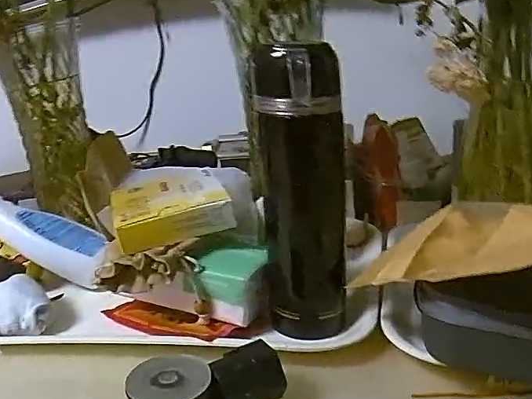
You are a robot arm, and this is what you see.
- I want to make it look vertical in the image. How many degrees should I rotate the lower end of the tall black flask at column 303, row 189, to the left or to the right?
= turn it to the left by 3 degrees
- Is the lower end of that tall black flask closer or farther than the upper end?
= farther
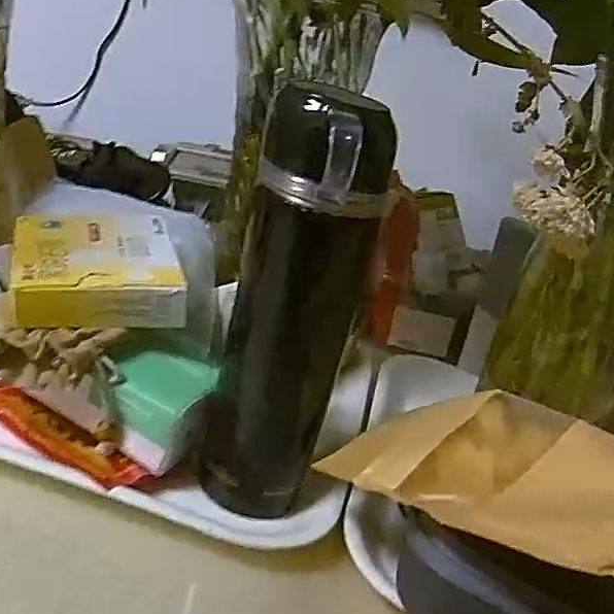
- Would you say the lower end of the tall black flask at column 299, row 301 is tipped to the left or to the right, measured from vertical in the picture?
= to the left
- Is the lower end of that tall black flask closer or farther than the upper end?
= farther
